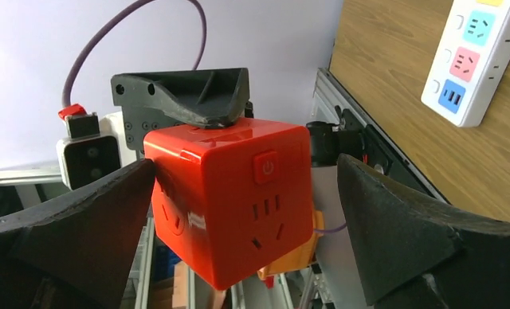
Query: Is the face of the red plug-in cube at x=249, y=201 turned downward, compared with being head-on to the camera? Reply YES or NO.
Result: YES
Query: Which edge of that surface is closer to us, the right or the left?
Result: The left edge
